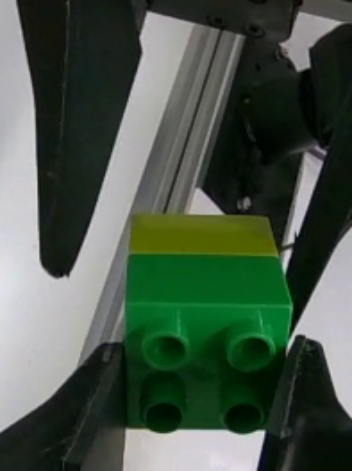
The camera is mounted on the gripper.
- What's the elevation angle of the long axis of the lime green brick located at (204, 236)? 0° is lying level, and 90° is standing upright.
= 47°.
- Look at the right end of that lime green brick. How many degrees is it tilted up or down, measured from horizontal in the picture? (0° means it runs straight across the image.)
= Down by 1°.
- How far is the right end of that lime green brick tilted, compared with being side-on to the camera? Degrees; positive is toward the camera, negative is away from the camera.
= -4
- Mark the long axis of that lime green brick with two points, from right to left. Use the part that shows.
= (278, 237) and (131, 235)
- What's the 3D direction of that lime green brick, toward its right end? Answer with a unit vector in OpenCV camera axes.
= [1.00, 0.02, 0.02]
